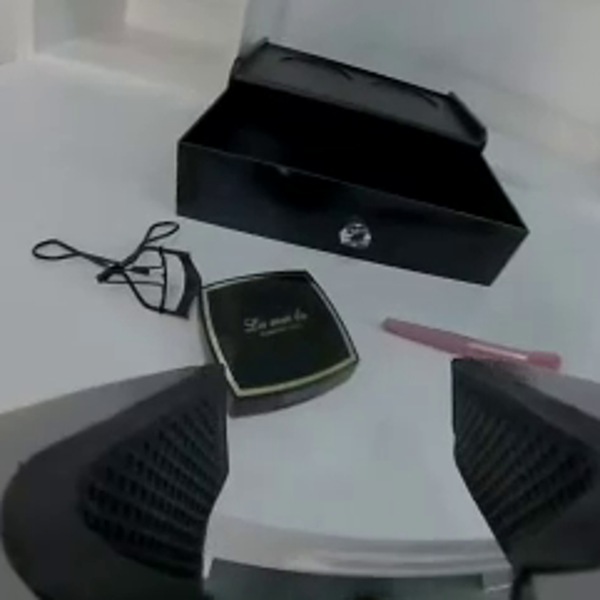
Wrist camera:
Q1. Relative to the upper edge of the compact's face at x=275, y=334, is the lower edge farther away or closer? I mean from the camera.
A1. Closer

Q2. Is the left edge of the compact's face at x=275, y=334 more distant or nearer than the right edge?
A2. Nearer

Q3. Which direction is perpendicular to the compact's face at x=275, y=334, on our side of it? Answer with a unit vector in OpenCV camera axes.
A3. (0.21, -0.62, -0.76)

